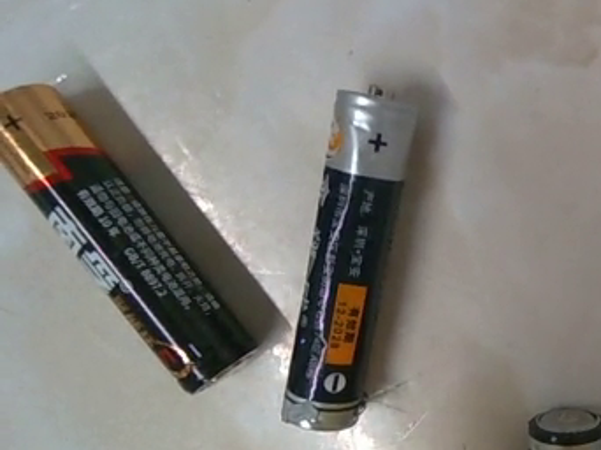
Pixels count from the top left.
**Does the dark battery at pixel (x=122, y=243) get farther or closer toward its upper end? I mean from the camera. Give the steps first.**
Ends: upper (x=1, y=93); lower (x=225, y=371)
Axis, lower to upper (right, down, forward): [-0.58, -0.80, 0.16]
Result: Farther.

